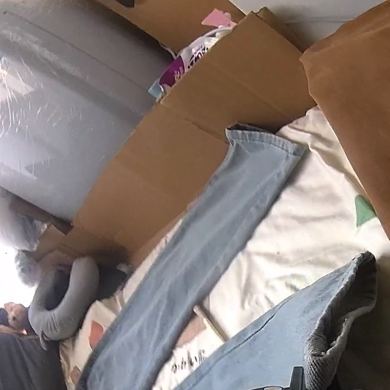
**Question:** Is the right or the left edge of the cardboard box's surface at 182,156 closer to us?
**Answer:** the right edge

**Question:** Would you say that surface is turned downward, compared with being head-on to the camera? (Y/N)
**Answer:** Y

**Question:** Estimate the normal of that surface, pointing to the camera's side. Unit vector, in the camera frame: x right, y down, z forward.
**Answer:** [-0.20, 0.75, -0.63]

